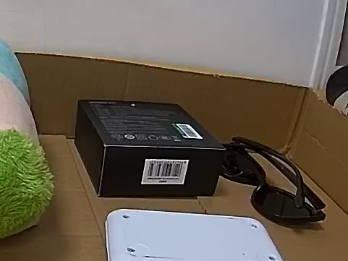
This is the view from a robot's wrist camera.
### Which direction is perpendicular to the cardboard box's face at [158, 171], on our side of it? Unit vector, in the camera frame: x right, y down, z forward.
[0.39, 0.36, -0.85]

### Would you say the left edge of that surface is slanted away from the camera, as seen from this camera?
no

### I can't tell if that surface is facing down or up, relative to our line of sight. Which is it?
down

